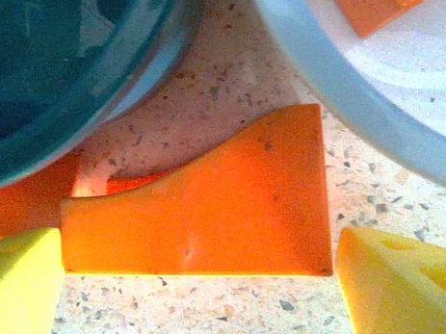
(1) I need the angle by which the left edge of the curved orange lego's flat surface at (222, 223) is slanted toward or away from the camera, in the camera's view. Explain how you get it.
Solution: Normal (right, down, forward): (-0.08, 0.01, -1.00)
Result: Away by 5°
